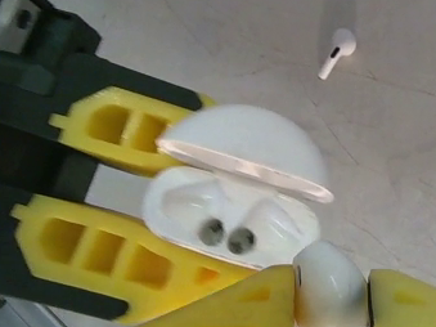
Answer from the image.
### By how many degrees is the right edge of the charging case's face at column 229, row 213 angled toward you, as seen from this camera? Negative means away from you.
9

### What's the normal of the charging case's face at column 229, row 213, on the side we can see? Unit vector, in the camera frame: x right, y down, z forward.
[-0.17, -0.05, -0.98]

